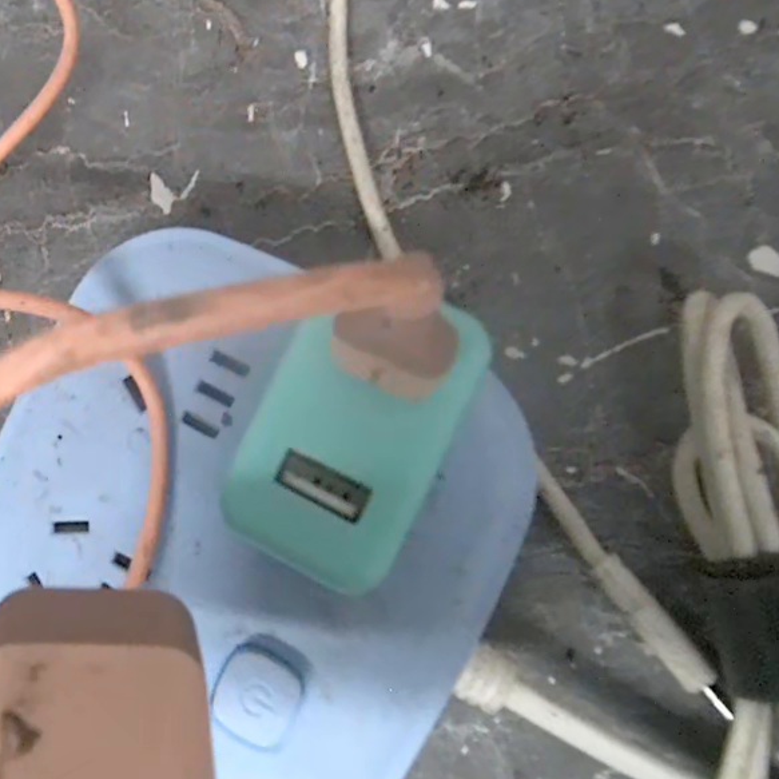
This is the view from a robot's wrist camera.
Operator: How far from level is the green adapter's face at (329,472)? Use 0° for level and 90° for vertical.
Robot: 6 degrees
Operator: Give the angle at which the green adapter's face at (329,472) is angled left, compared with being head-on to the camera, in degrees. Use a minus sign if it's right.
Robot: 4
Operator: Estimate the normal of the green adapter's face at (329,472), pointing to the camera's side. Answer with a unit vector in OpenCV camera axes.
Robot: x=-0.01, y=-0.13, z=-0.99
